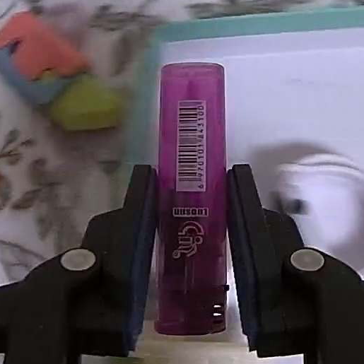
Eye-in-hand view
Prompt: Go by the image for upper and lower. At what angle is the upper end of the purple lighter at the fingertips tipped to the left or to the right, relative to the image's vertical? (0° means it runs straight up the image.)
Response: to the right by 1 degree

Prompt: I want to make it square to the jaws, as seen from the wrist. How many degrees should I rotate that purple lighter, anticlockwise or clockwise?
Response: turn it anticlockwise by 1 degree

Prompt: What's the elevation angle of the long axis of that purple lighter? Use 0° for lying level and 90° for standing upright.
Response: 9 degrees

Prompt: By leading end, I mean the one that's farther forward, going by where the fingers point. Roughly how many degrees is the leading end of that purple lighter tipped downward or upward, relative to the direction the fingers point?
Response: upward by 56 degrees

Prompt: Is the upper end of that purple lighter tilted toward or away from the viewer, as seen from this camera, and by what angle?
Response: away from the viewer by 2 degrees

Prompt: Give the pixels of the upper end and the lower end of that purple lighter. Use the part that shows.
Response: x=194, y=61 and x=190, y=336

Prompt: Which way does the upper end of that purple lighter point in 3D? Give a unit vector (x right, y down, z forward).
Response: [0.02, -1.00, 0.07]

